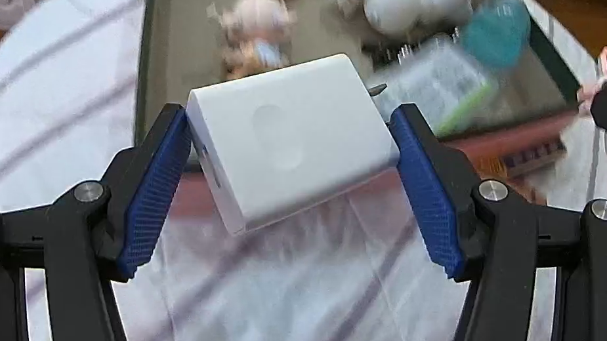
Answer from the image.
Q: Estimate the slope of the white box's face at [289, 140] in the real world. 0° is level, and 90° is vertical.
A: 11°
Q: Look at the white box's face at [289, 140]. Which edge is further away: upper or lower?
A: upper
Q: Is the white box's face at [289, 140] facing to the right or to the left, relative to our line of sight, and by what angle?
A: right by 15°
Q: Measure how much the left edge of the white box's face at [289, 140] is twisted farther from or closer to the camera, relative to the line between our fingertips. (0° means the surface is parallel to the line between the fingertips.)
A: closer by 13°
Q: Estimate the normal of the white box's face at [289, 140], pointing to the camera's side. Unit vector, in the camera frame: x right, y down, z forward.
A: x=0.27, y=-0.27, z=-0.92
